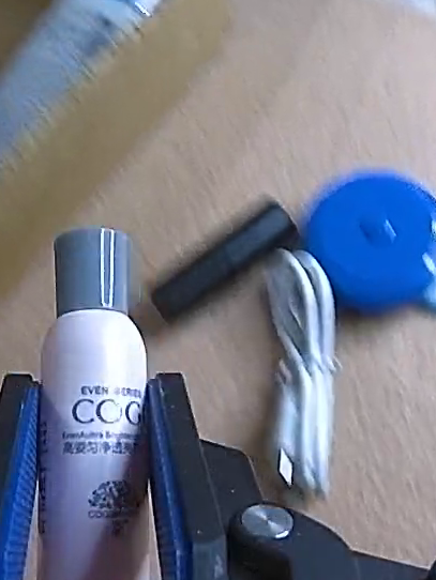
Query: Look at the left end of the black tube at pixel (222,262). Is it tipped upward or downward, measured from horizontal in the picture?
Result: downward
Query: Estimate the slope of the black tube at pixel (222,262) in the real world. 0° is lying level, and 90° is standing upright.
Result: 1°
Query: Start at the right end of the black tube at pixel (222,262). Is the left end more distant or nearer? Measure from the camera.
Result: nearer
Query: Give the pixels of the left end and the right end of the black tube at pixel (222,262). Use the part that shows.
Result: (155,312) and (287,211)
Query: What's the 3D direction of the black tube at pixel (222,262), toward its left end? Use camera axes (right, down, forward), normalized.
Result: x=-0.76, y=0.58, z=-0.28
